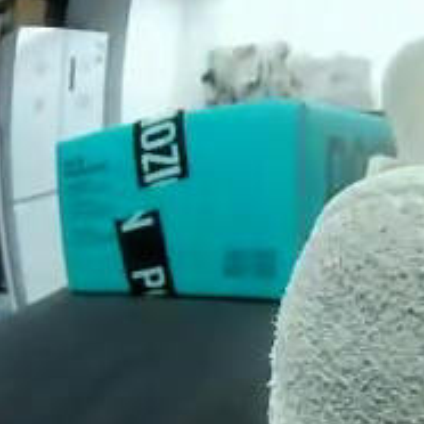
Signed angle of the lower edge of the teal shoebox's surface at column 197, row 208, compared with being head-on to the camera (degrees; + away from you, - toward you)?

10

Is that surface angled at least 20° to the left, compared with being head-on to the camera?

Yes.

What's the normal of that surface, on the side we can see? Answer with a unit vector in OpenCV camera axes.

x=-0.54, y=0.15, z=-0.83

